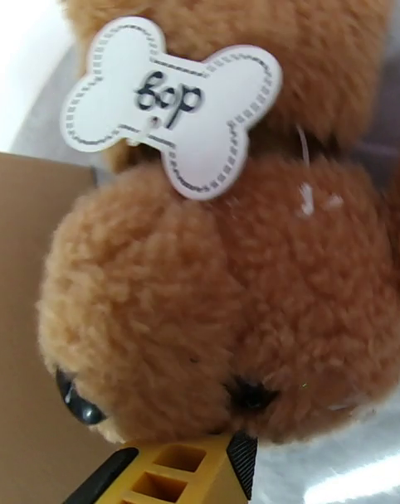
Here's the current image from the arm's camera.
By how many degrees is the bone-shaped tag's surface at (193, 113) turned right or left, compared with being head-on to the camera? left by 21 deg
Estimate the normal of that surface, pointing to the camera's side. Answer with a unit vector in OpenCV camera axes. [-0.33, 0.14, -0.93]
